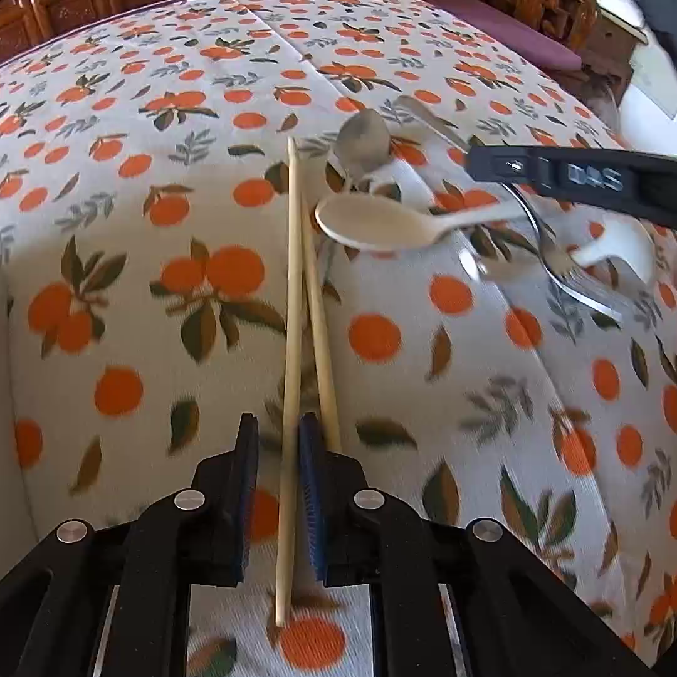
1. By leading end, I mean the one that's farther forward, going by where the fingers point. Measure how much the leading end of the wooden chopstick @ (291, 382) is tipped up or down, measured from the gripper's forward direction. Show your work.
Ends: upper (296, 136); lower (283, 626)
Axis, lower to upper (right, down, forward): (-0.03, -0.91, 0.42)
Fingers: (-0.16, -0.29, 0.95)
Result: Up by 48°
